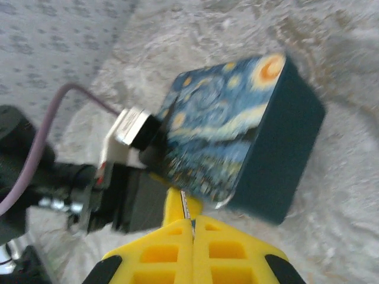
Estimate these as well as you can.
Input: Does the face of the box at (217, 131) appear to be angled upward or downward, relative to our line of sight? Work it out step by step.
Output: Normal (right, down, forward): (-0.72, -0.41, -0.56)
Result: up
